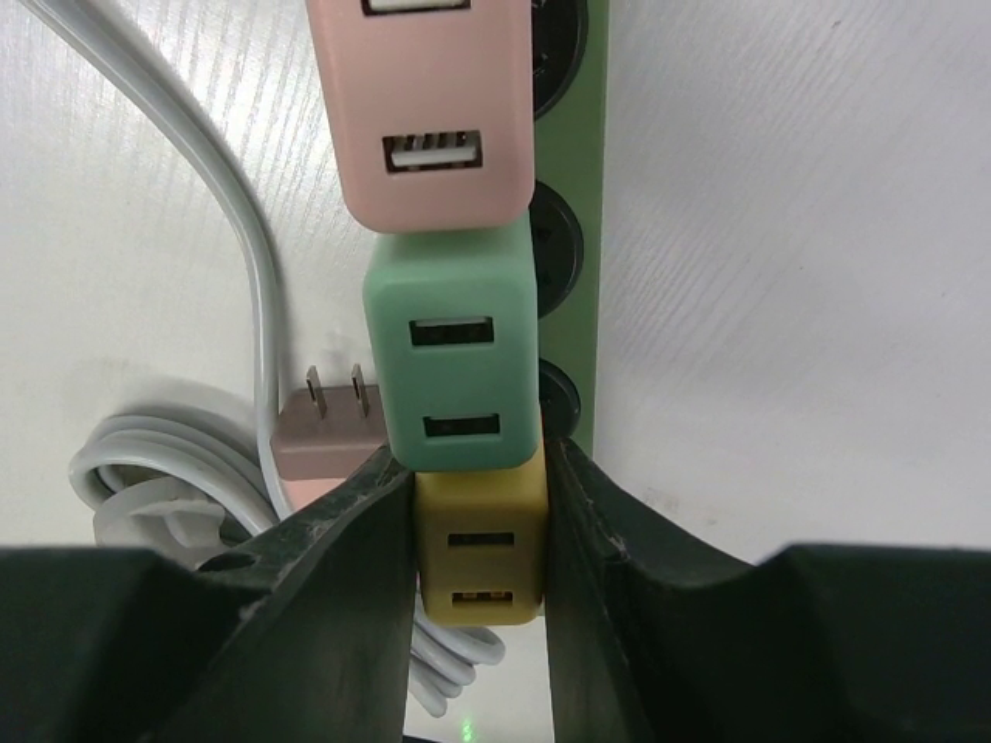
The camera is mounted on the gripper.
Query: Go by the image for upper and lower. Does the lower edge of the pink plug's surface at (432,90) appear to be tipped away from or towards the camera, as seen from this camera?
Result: Away
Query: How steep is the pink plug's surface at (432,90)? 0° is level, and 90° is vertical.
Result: 3 degrees
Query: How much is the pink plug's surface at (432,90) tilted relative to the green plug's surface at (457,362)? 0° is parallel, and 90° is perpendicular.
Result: 2 degrees
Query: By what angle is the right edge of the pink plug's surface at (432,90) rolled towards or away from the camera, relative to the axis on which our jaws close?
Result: Away by 4 degrees
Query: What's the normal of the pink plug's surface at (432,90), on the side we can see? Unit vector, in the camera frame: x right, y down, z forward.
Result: (0.07, 0.58, -0.81)
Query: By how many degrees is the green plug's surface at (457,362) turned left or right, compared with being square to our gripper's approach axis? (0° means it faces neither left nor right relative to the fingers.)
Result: Right by 3 degrees
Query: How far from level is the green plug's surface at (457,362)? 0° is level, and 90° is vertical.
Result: 3 degrees
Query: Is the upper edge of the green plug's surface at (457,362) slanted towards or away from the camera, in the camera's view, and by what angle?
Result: Towards by 33 degrees
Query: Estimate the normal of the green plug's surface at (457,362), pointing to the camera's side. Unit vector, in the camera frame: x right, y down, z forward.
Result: (0.06, 0.55, -0.83)
